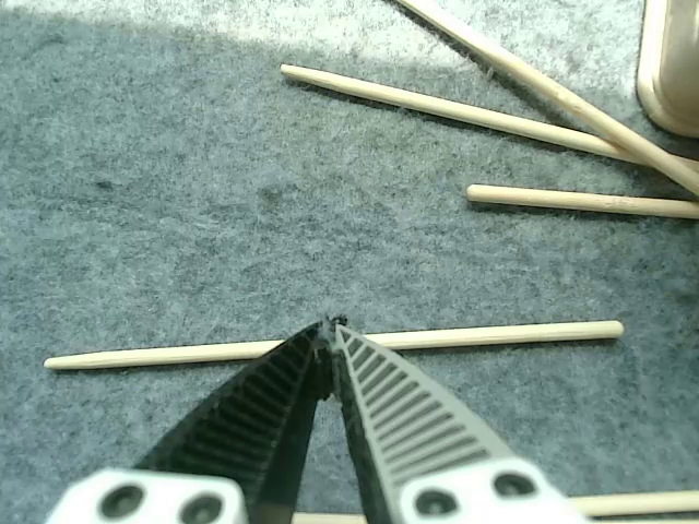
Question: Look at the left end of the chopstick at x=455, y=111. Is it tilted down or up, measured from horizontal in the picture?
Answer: up

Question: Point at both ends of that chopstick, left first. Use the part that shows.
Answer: x=280, y=68 and x=646, y=157

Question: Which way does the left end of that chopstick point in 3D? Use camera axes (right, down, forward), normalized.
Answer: (-0.95, -0.28, 0.13)

